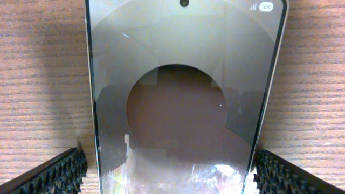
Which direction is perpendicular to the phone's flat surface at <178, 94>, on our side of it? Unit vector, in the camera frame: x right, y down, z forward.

[-0.02, 0.30, -0.95]

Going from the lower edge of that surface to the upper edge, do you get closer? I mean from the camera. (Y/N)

Y

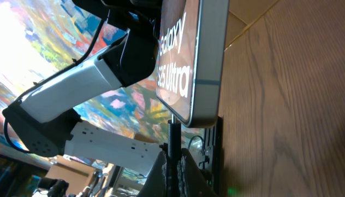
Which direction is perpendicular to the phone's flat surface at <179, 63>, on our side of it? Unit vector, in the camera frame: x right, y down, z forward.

[-0.97, -0.06, -0.22]

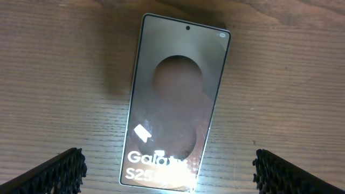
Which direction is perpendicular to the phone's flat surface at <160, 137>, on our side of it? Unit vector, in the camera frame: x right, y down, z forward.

[0.11, 0.16, -0.98]

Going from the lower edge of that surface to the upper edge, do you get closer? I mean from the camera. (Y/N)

Y

